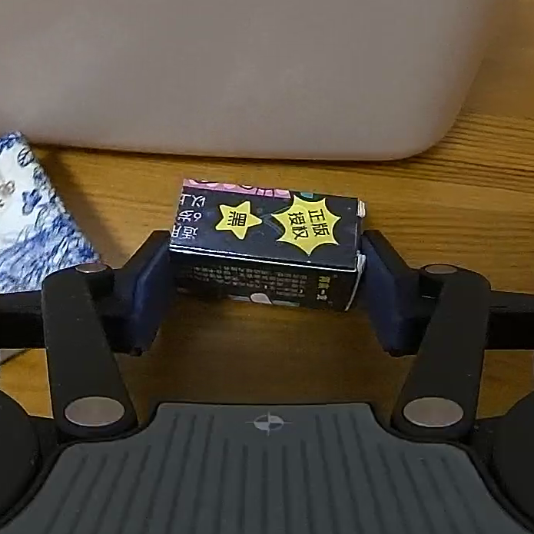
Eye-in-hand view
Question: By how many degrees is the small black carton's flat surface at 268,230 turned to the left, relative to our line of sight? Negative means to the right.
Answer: -1

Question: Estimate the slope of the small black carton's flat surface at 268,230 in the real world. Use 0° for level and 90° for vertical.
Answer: 1°.

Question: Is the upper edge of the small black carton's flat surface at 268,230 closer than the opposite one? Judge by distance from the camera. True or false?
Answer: False.

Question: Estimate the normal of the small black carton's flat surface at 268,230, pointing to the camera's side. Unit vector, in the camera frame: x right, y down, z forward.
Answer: [0.02, -0.52, -0.85]

